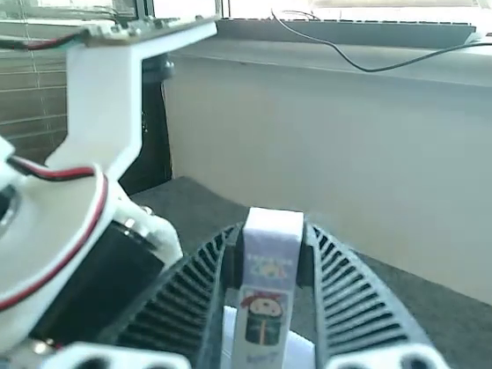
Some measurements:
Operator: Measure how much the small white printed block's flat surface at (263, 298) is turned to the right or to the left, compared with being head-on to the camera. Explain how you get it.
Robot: Normal (right, down, forward): (-0.17, 0.36, -0.92)
Result: 9° left.
